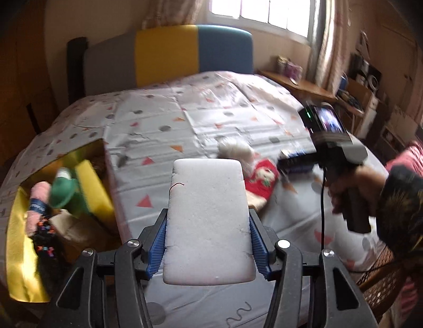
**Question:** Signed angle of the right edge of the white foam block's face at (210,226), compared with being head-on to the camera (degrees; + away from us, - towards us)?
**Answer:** 4

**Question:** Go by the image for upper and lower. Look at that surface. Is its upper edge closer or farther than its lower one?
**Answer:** farther

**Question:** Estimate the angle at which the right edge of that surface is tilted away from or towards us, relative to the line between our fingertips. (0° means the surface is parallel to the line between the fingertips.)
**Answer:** 2 degrees away

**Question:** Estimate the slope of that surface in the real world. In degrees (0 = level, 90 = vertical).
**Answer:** 5 degrees

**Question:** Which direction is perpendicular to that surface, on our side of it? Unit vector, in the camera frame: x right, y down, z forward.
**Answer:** [0.07, -0.67, -0.74]

